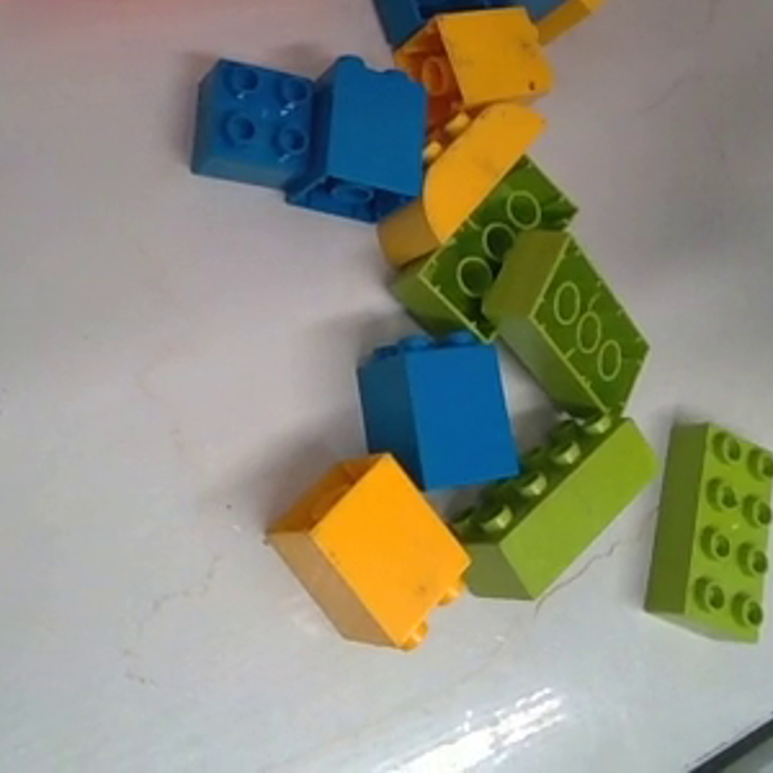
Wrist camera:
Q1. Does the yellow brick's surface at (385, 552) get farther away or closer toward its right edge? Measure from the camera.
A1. farther away

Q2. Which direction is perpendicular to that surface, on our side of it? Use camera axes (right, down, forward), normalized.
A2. [0.43, -0.11, -0.90]

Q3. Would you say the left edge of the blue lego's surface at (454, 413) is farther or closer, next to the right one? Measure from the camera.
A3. closer

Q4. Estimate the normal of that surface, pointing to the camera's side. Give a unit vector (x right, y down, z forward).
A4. [0.45, -0.11, -0.89]

